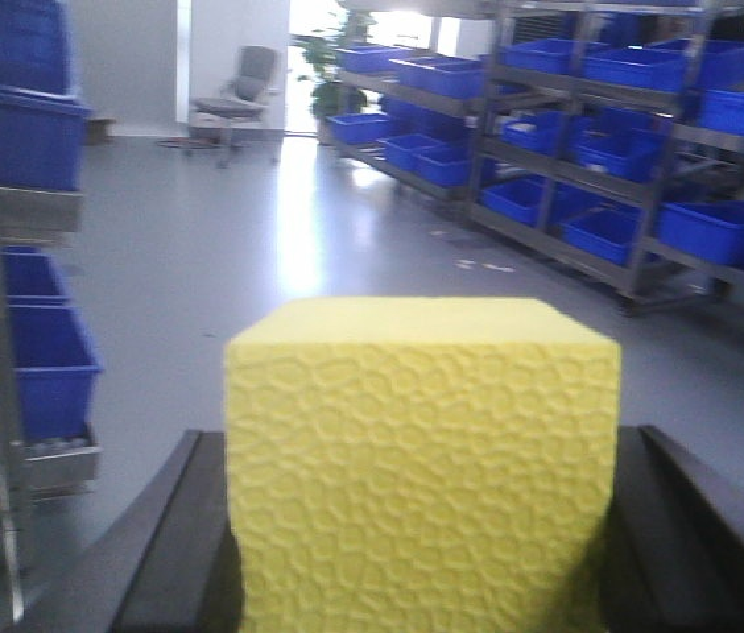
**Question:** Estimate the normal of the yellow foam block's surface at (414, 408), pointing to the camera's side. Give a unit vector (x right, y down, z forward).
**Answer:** [0.02, 0.18, -0.98]

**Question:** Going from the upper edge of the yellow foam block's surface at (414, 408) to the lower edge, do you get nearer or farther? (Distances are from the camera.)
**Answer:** farther

